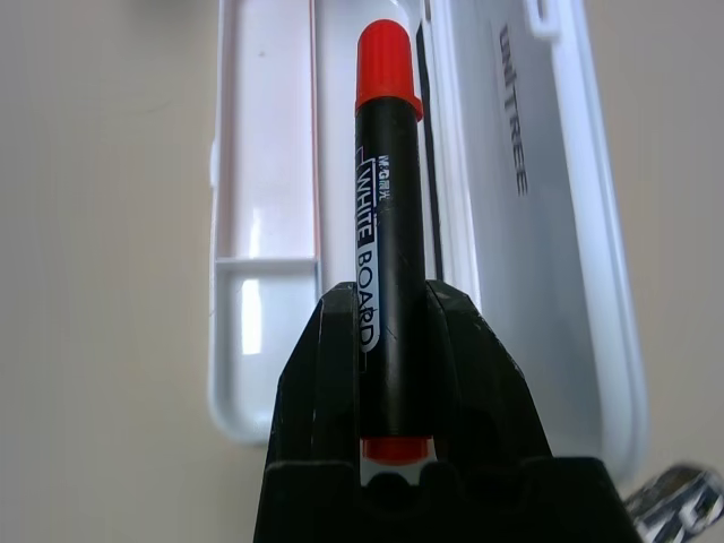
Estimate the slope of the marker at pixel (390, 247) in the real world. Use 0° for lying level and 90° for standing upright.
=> 4 deg.
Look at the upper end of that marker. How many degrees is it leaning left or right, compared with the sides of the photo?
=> 1 deg left.
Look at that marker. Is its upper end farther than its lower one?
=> Yes.
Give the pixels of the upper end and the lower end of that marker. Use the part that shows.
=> (384, 20) and (395, 464)
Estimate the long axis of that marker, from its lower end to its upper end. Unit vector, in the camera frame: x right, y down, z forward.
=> x=-0.01, y=-0.96, z=0.27
